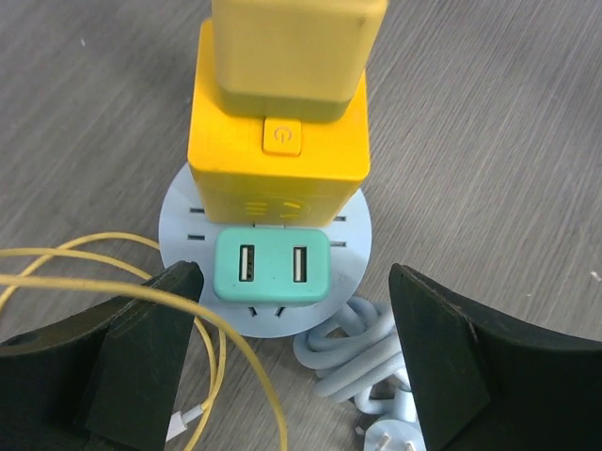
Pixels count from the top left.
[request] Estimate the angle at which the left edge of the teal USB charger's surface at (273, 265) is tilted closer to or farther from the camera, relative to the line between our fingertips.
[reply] 4 degrees closer
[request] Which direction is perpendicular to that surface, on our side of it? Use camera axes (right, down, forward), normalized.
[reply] x=0.07, y=-0.22, z=-0.97
